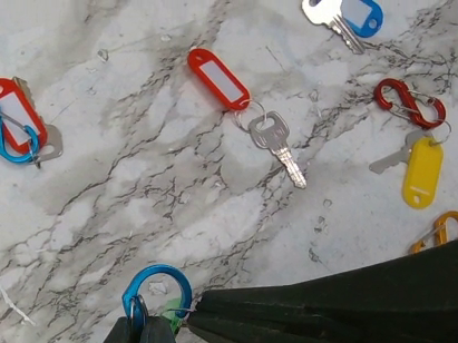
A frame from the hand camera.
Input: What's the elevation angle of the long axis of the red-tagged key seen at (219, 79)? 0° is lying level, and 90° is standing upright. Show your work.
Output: Ends: upper (191, 50); lower (246, 107)
Axis, lower to upper (right, down, forward): (-0.70, -0.71, 0.06)
Up: (0.30, -0.33, -0.90)
Result: 2°.
